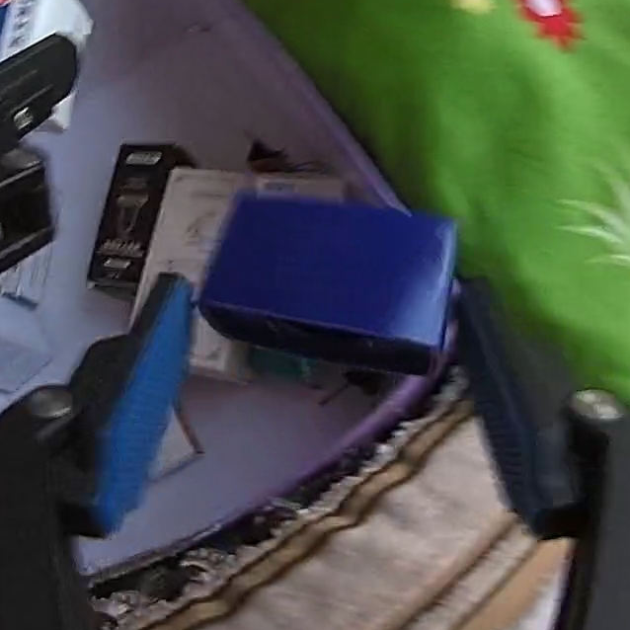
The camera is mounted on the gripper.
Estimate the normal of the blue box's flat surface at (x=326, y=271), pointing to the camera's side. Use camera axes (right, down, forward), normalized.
[-0.06, -0.37, -0.93]

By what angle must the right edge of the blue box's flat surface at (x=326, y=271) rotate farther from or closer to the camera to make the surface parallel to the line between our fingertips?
turn it 3 degrees farther from the camera

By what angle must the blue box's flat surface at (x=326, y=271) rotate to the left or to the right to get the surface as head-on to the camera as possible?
turn it 3 degrees to the right

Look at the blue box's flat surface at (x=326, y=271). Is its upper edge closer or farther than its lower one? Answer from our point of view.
farther

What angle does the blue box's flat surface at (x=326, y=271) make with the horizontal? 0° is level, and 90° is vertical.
11 degrees

